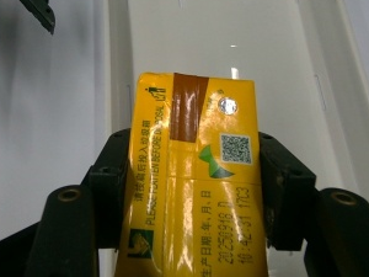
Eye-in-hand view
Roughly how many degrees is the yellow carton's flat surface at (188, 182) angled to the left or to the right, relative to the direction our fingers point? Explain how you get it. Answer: Normal (right, down, forward): x=0.07, y=-0.35, z=-0.94
Fingers: x=-0.08, y=-0.33, z=0.94
Result: 1 deg left
